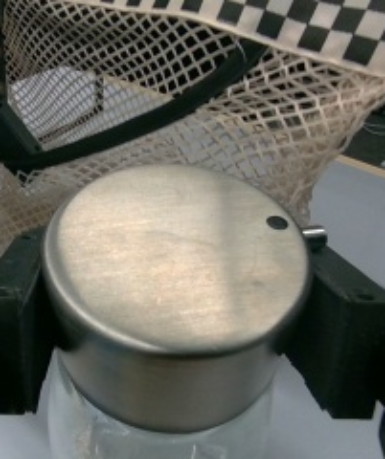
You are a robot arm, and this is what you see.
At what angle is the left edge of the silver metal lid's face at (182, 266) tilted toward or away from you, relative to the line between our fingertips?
toward by 1°

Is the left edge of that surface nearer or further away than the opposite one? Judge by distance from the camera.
nearer

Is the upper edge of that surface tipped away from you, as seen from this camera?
yep

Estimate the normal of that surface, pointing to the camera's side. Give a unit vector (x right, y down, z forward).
[0.13, -0.69, -0.71]

